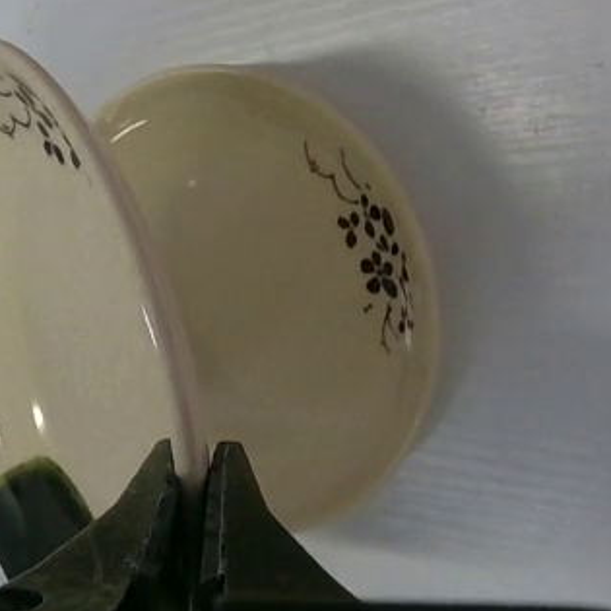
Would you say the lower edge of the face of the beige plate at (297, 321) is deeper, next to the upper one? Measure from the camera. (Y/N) Y
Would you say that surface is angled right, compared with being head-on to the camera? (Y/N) N
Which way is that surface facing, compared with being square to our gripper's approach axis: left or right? left
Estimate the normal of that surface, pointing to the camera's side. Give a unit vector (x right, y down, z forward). (-0.48, 0.19, -0.86)
